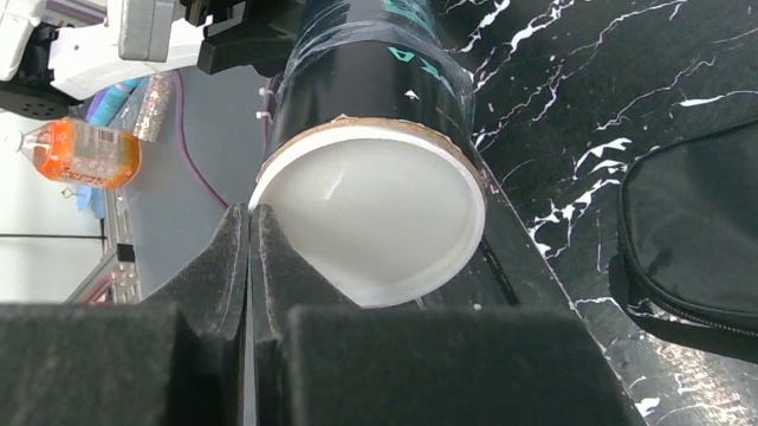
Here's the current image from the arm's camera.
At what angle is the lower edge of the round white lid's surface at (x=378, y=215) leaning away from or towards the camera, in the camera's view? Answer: 32° away from the camera
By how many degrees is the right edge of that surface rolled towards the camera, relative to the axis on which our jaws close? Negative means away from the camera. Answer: 8
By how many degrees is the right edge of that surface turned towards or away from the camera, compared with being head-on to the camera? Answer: 5° away from the camera
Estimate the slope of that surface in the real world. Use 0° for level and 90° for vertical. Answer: 55°
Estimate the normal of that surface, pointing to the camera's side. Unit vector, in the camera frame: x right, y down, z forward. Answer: (0.07, 0.52, -0.85)
